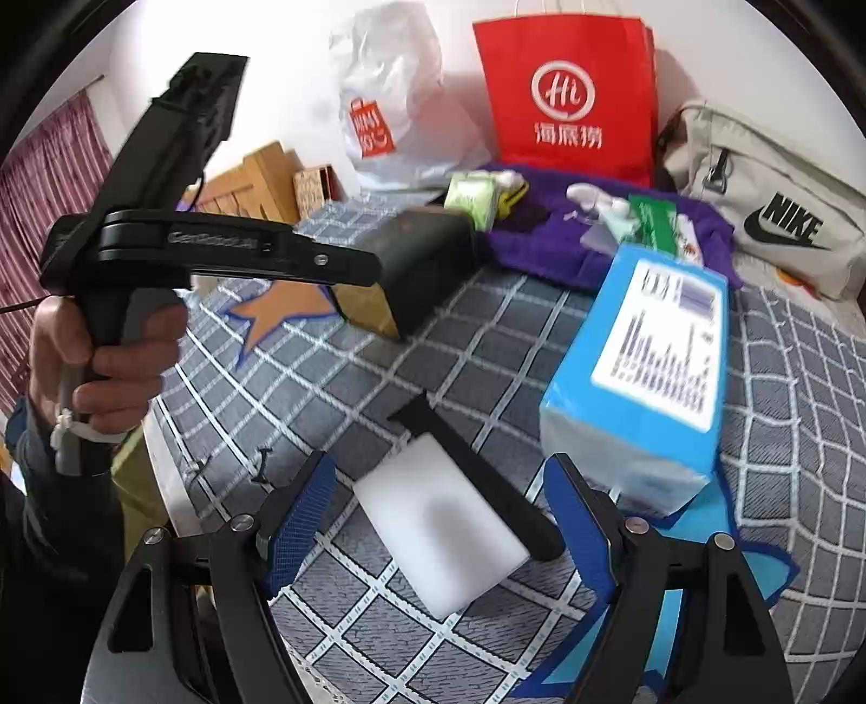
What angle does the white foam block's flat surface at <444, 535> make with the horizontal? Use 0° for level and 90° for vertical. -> 8 deg
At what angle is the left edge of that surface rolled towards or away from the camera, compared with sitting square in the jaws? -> Away by 14 deg
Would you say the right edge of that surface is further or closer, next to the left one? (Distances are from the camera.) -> Closer
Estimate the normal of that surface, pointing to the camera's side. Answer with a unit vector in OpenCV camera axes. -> (-0.26, -0.58, -0.77)
